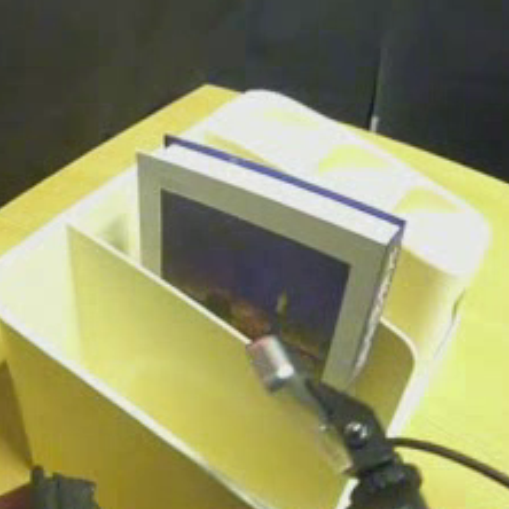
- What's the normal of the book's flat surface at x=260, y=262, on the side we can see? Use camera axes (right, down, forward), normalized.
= x=-0.54, y=0.44, z=-0.71
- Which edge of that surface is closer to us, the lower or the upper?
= The upper edge.
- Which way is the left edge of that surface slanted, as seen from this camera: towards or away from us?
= Away from us.
